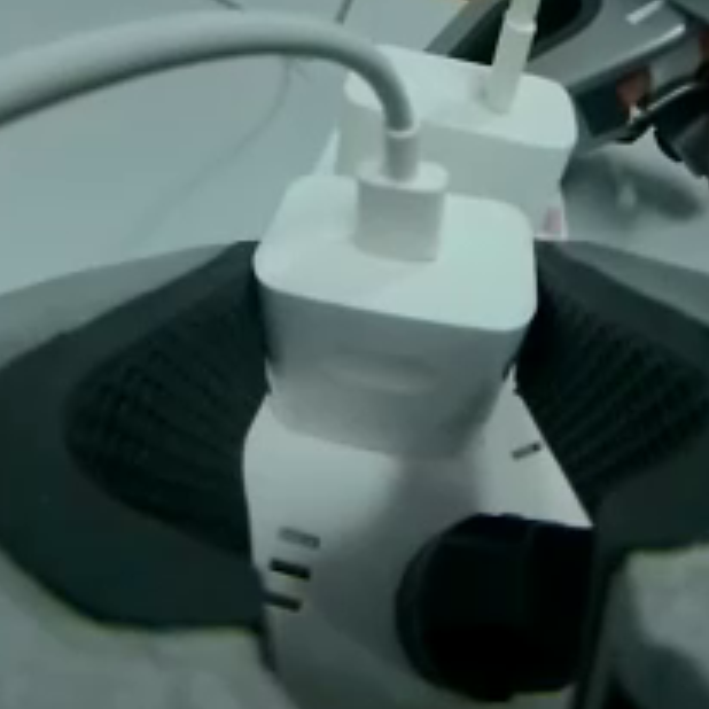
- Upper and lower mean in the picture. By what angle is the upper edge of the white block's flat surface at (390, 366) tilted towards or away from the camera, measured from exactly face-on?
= 62° towards
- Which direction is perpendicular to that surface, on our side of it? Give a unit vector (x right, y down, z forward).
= x=-0.20, y=0.86, z=-0.47
